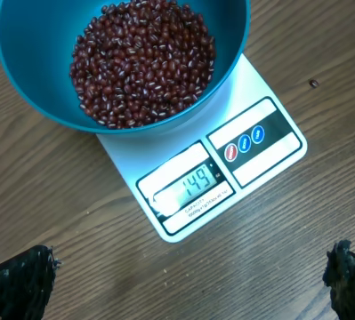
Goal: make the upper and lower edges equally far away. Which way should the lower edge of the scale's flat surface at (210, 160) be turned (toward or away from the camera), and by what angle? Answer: Turn it away from the camera by 7 degrees
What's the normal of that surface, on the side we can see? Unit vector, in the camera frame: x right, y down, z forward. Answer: (-0.04, -0.12, -0.99)
